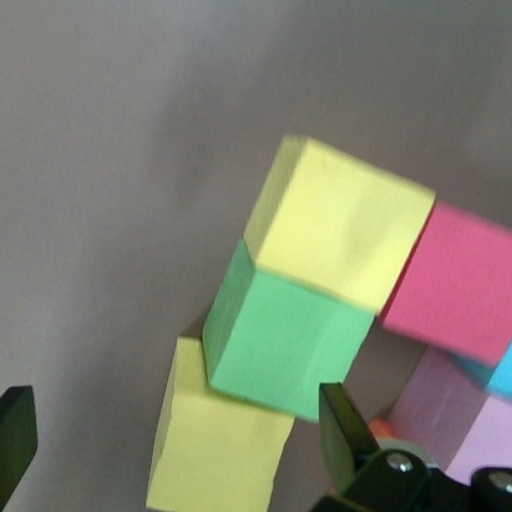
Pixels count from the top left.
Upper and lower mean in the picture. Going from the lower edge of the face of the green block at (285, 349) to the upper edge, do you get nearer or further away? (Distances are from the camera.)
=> Nearer
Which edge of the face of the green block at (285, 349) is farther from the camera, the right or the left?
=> Right
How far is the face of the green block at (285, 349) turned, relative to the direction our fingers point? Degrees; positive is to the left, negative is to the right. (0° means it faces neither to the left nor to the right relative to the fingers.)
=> -1
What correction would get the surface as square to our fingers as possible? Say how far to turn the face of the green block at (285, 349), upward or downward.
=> Turn it 5 degrees up
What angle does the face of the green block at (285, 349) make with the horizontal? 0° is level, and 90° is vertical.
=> 2 degrees
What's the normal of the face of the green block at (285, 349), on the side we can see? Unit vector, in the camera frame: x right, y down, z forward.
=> x=0.13, y=0.28, z=-0.95
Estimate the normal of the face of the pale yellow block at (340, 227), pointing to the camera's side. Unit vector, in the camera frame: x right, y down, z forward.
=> x=0.11, y=0.27, z=-0.96
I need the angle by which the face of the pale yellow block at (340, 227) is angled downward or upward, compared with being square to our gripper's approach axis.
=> 4 degrees down
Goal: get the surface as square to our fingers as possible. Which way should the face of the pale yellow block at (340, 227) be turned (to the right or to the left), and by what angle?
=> 0 degrees
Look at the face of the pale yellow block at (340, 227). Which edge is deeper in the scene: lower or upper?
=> Lower
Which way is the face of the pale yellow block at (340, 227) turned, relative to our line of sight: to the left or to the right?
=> Right
